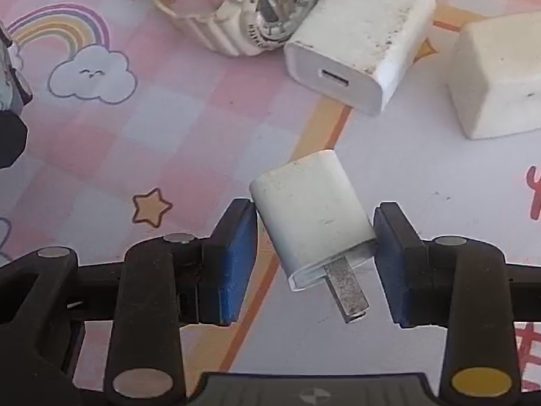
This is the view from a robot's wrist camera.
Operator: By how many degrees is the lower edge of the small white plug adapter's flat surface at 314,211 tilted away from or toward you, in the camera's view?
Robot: 17° toward me
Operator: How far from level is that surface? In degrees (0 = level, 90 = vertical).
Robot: 6°
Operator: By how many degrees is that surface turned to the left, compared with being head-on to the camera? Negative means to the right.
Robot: 2
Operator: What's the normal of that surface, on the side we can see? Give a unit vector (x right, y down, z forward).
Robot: (-0.10, -0.31, -0.95)
